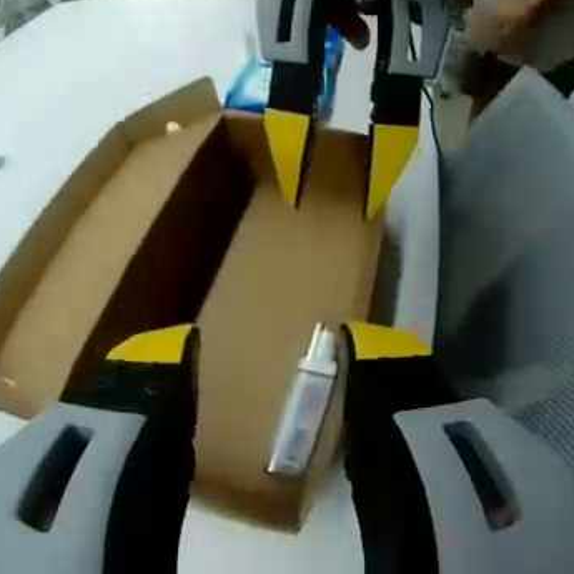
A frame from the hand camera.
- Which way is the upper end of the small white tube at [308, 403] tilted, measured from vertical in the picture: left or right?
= Right.
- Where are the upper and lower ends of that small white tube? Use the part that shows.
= [328, 326] and [284, 476]
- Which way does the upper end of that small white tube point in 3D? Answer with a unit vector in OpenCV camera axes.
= x=0.27, y=-0.88, z=0.40
